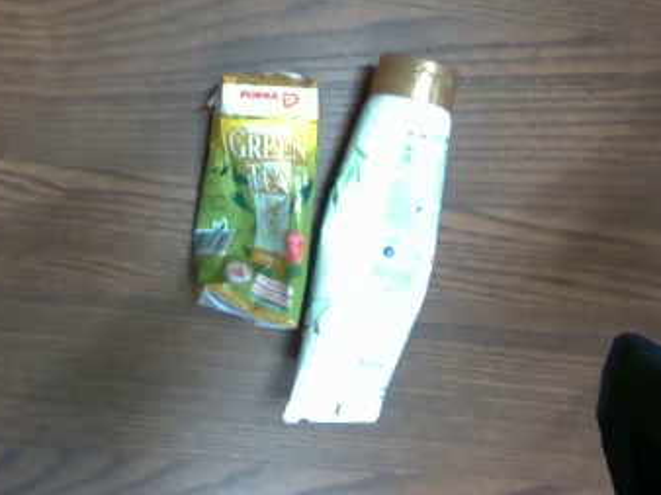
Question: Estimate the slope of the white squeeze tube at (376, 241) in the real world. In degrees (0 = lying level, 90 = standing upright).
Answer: 2°.

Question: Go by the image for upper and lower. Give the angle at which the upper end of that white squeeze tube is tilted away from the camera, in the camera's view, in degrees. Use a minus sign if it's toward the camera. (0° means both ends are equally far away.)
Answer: -2

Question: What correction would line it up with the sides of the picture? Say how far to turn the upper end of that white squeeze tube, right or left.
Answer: Turn it 13° left.

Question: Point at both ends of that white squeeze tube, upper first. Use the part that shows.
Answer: (418, 57) and (331, 436)

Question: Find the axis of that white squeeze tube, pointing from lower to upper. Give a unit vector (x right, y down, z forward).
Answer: [0.24, -0.97, -0.06]

